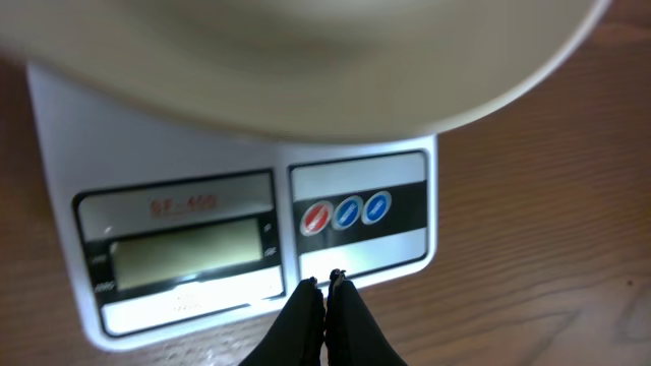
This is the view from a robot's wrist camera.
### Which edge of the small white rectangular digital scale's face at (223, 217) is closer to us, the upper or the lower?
the upper edge

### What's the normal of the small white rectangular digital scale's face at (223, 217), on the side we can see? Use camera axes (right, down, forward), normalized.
[0.35, 0.13, -0.93]

